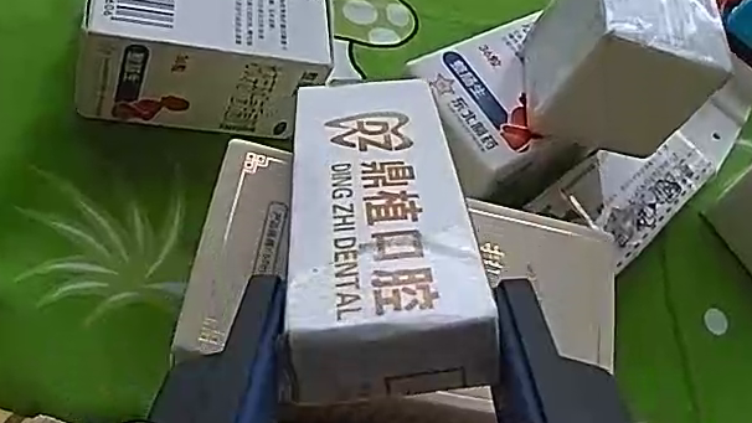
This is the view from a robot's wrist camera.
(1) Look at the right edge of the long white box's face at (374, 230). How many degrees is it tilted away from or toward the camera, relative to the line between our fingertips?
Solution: 4 degrees toward the camera
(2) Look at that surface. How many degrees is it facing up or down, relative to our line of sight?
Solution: 53 degrees up
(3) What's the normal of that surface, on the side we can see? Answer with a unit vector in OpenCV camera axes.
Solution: [-0.07, -0.81, -0.58]
